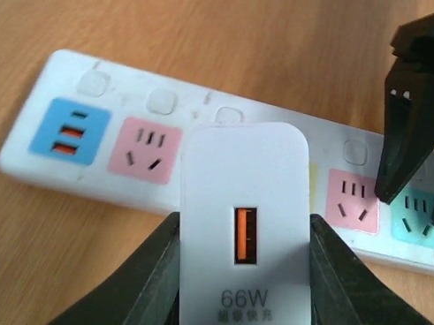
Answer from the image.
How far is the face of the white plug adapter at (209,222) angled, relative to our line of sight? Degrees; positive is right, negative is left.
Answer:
-4
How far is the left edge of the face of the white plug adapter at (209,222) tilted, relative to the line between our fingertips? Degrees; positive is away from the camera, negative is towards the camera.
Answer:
-3
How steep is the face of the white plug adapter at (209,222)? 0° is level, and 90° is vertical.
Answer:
20°.
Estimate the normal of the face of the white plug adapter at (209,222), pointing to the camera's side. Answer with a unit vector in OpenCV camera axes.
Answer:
(-0.05, 0.05, -1.00)
